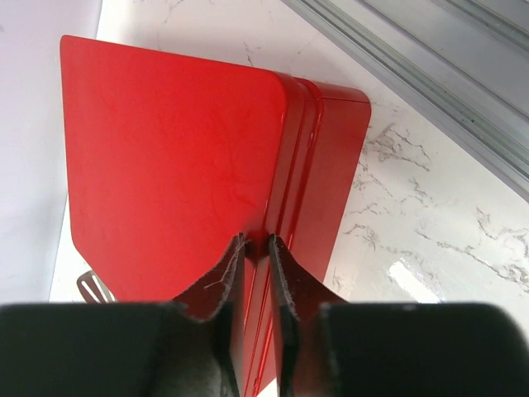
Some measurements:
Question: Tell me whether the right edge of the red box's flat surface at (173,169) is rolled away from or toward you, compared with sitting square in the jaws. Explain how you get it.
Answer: Normal (right, down, forward): [-0.66, 0.16, -0.73]
Line between the fingertips: [1.00, -0.01, 0.01]
Result: Toward

